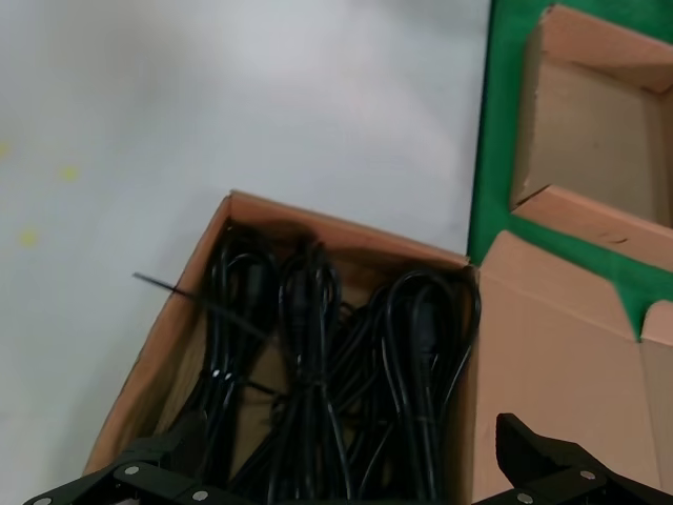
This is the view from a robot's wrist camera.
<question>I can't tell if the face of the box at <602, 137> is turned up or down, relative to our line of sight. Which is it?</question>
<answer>up</answer>
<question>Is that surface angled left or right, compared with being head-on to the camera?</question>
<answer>right</answer>
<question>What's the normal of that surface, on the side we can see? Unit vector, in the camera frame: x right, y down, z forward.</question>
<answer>[0.17, -0.38, -0.91]</answer>
